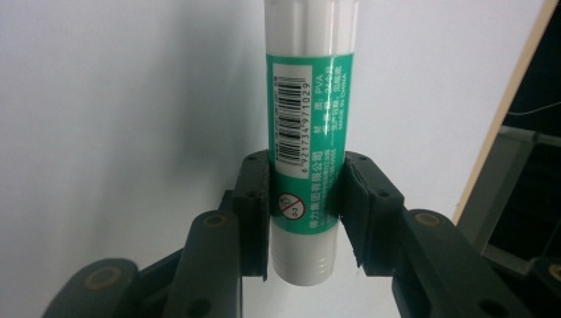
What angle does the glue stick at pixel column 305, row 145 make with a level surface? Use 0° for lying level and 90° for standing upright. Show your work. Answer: Ends: upper column 312, row 0; lower column 298, row 284
Axis, lower to upper (right, down, forward): [0.02, -0.94, -0.33]
Up: [0.58, 0.27, -0.77]
Result: 1 deg.
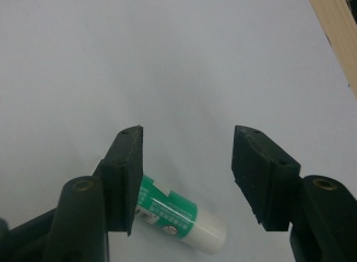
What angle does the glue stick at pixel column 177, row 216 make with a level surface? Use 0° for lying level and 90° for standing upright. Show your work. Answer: Ends: right column 223, row 242; left column 134, row 192
Axis, left to right (right, down, forward): [0.81, 0.53, 0.24]
Up: [0.35, -0.13, -0.93]
Result: 0 deg.
